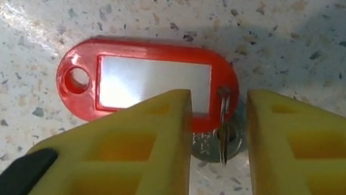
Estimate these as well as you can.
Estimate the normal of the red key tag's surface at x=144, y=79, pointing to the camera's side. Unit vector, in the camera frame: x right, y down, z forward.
x=-0.13, y=0.40, z=-0.90
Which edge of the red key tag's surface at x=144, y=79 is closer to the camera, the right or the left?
right
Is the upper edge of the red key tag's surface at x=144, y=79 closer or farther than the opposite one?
closer
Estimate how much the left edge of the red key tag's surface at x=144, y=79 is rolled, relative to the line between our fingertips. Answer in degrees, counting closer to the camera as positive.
-1
